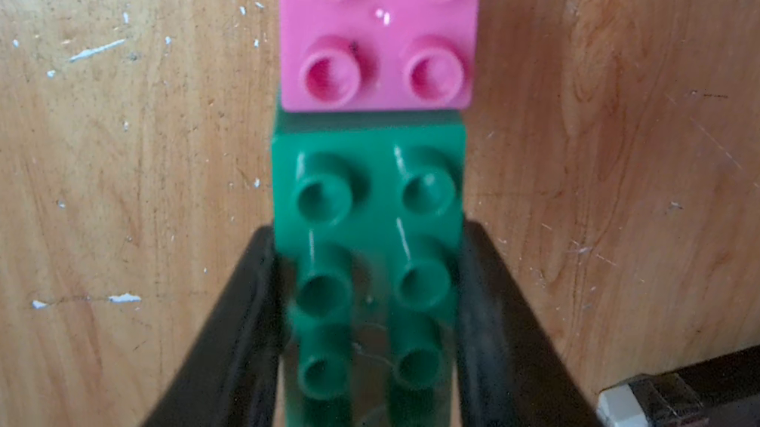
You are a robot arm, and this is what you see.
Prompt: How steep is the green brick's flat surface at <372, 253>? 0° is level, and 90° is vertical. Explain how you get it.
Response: Normal (right, down, forward): (0.11, 0.58, -0.81)
Up: (0.10, 0.66, -0.75)
Result: 5°.

